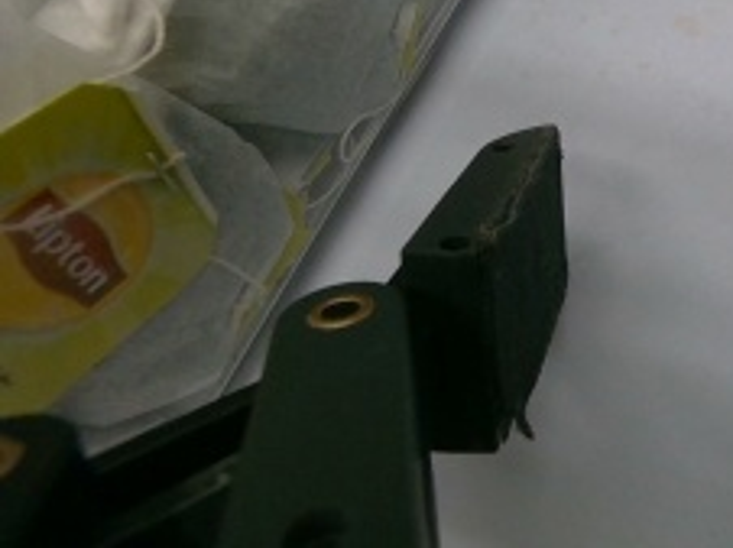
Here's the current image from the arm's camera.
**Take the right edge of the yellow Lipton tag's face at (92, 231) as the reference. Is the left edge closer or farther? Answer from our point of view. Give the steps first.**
Normal (right, down, forward): x=0.77, y=0.36, z=-0.53
Result: closer

